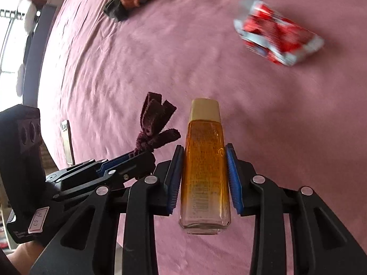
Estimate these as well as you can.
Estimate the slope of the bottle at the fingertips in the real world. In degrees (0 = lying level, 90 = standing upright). 44°
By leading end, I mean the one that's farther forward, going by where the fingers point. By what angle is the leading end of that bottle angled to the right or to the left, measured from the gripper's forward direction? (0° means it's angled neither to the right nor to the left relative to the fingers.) 1° right
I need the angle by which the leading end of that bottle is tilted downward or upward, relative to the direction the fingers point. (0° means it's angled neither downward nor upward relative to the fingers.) 24° up
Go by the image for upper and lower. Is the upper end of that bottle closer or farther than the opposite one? farther
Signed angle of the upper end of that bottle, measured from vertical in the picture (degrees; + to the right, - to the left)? 1
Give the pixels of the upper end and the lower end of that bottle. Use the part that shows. (206,98) and (203,234)
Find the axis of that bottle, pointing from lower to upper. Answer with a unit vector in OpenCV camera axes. x=0.11, y=-0.76, z=0.65
